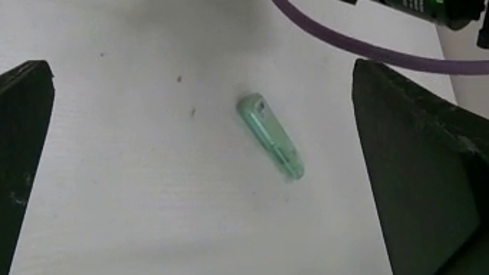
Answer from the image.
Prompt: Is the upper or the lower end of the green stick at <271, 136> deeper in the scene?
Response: the lower end

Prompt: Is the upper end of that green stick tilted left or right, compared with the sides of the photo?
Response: left

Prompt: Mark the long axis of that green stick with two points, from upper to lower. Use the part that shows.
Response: <243, 95> and <300, 178>

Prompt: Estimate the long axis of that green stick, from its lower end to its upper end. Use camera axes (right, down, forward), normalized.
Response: [-0.53, -0.73, -0.43]

